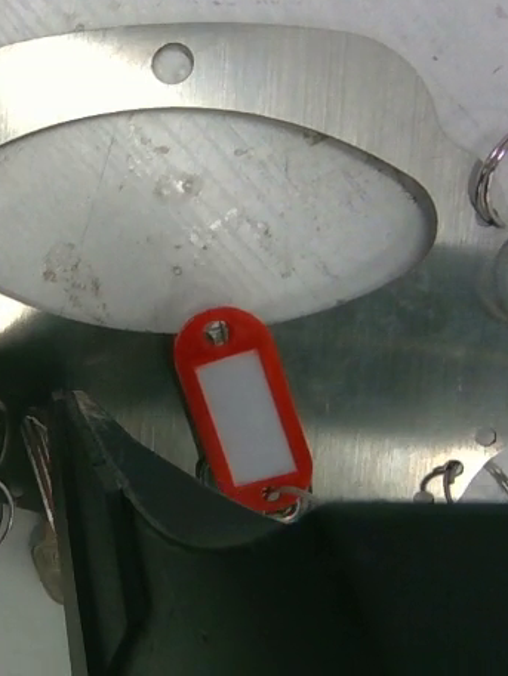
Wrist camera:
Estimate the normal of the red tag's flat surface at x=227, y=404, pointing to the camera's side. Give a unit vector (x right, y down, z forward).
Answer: [0.26, 0.13, -0.96]
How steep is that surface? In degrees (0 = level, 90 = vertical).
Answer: 4°
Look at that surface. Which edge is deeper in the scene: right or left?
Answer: Right
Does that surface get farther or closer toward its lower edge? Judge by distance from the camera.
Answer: Farther
